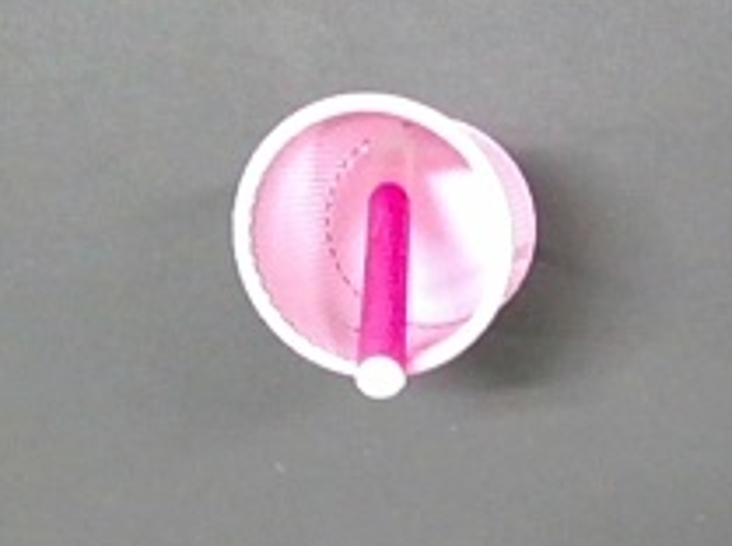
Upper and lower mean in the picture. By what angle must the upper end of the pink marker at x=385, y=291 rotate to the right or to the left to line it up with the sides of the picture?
Turn it 3 degrees to the left
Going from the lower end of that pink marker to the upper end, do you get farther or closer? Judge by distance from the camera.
Farther
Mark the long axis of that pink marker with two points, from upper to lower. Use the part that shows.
x=391, y=183 and x=378, y=397
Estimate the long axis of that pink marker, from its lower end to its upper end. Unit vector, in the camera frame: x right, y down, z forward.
[0.06, -0.65, 0.76]
